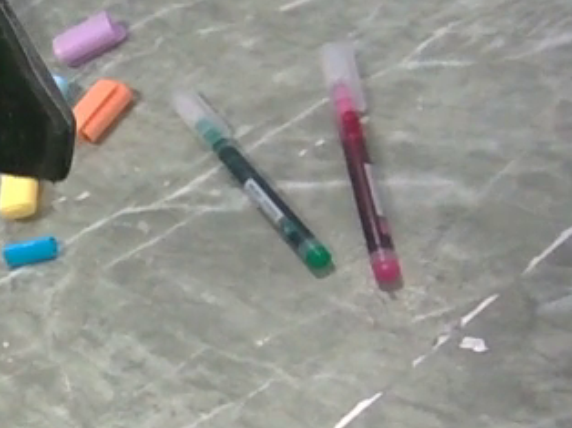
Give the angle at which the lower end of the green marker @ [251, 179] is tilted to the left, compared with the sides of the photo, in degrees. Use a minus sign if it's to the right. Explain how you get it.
Ends: lower [327, 273]; upper [178, 91]
Result: -39
